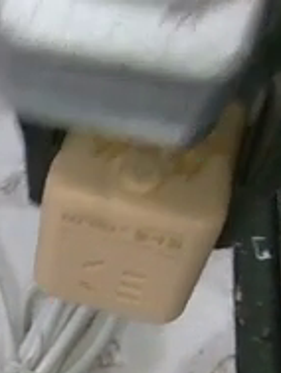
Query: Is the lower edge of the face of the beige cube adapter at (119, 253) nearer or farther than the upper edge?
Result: farther
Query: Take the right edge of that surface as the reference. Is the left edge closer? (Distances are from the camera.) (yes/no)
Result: no
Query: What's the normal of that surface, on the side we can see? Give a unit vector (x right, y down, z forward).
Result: x=-0.21, y=0.66, z=-0.72
